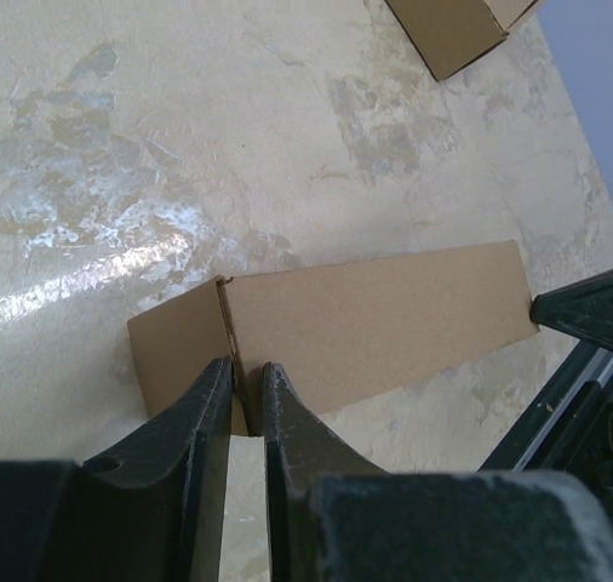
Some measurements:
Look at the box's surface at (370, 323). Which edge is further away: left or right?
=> Right
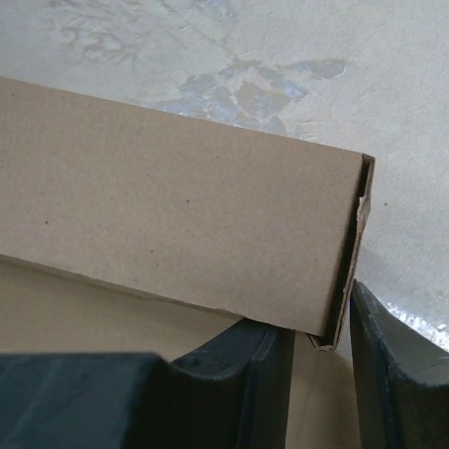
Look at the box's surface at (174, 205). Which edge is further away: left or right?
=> Left
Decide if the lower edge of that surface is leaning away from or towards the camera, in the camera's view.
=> Towards
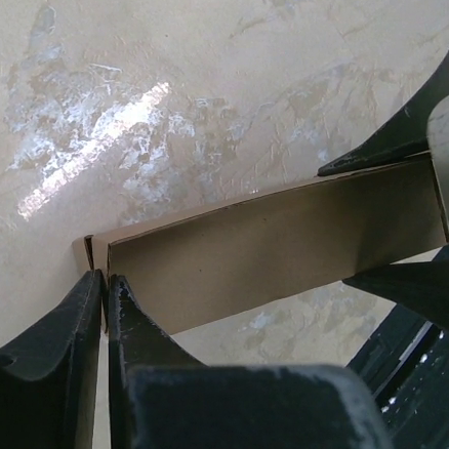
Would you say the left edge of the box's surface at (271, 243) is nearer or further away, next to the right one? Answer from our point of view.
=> Nearer
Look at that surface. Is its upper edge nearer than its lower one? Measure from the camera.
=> Yes
